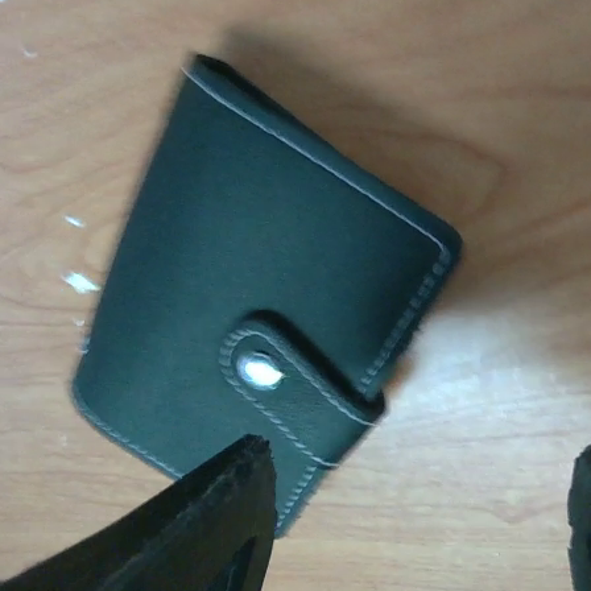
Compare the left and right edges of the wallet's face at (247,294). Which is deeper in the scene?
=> the left edge
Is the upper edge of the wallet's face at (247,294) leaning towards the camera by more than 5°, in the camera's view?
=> yes
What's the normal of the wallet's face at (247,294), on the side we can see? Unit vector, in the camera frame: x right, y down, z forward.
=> x=-0.48, y=0.30, z=-0.83
